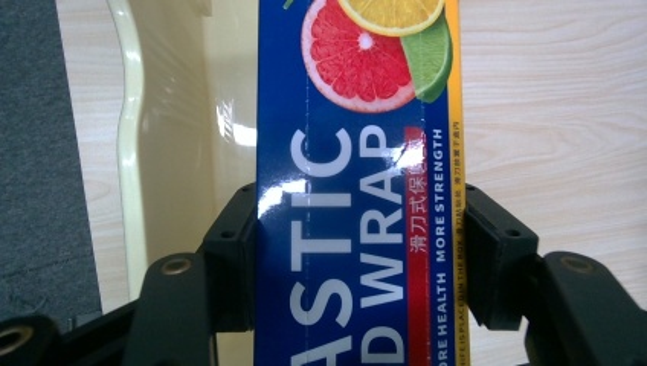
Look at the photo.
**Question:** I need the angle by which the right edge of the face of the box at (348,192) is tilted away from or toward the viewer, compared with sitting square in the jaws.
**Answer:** Away by 2 degrees

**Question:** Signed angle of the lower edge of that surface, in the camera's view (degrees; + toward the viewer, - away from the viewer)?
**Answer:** 3

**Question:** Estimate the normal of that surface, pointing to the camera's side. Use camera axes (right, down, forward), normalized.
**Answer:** (0.04, -0.08, -1.00)

